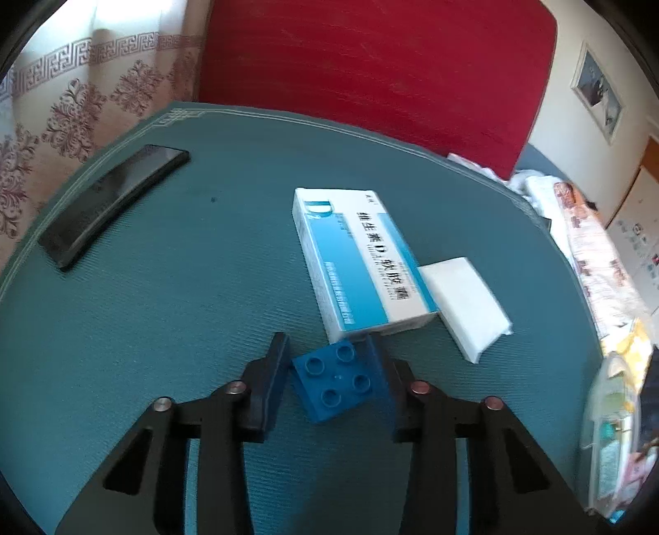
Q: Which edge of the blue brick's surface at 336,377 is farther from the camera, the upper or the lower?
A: The upper edge
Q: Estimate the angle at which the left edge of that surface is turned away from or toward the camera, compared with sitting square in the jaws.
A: Toward the camera by 7°
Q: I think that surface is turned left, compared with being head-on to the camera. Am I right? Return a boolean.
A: False
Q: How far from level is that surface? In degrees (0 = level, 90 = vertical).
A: 5°
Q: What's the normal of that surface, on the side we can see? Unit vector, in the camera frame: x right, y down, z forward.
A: x=0.16, y=-0.60, z=-0.78
